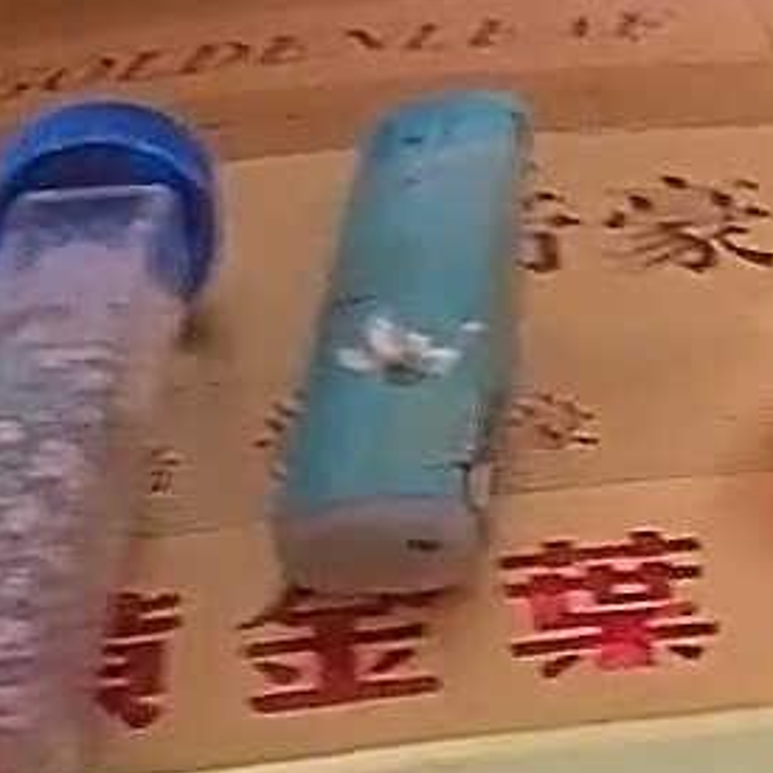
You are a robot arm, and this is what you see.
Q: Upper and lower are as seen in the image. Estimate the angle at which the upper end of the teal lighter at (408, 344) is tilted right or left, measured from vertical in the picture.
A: 9 degrees right
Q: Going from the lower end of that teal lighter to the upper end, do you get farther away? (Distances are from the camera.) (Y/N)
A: Y
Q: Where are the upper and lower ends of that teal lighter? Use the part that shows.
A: (456, 87) and (370, 604)
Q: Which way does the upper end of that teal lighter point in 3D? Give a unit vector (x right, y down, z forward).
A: (0.10, -0.66, 0.75)
